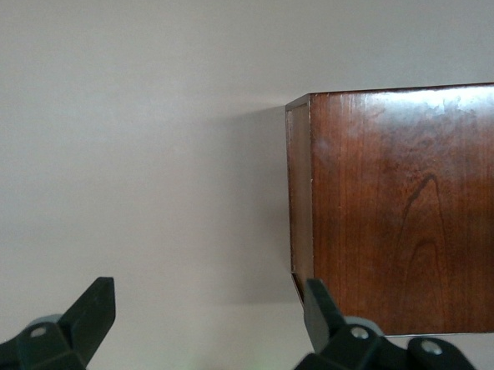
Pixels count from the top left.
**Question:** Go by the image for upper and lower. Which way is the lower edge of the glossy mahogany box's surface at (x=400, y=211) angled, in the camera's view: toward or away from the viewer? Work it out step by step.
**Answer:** Normal (right, down, forward): x=0.03, y=0.16, z=-0.99
Result: away from the viewer

